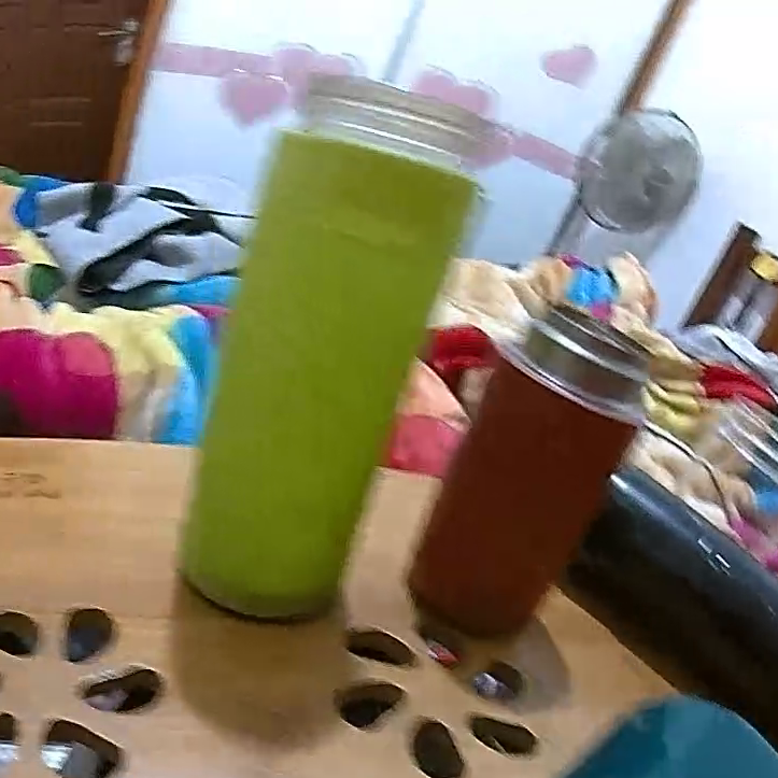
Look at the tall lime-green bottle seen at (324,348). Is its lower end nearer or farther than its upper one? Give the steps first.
Ends: lower (254,616); upper (410,92)
Axis, upper to lower (right, down, forward): [-0.30, 0.89, 0.34]
Result: Farther
